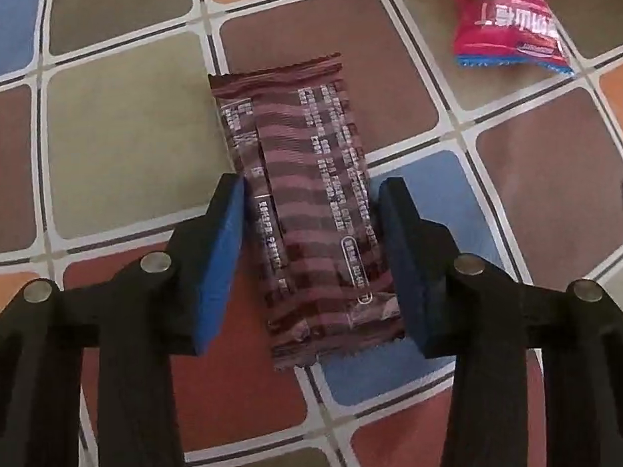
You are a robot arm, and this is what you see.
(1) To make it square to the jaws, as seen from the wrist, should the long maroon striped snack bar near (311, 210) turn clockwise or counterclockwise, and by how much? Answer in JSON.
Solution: {"turn": "CW", "degrees": 15}
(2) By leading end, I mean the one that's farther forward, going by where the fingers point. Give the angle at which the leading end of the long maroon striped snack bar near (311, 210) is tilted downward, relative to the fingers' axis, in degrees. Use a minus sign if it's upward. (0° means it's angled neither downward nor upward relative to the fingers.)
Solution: -48
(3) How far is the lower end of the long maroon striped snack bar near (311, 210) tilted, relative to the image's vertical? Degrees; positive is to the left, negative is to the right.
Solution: -11
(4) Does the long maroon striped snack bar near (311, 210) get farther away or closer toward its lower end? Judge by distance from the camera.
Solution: closer
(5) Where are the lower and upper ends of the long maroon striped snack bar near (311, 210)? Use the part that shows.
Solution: (341, 357) and (283, 62)
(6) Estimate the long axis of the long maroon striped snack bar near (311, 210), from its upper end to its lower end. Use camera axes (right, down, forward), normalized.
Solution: [0.19, 0.98, -0.10]
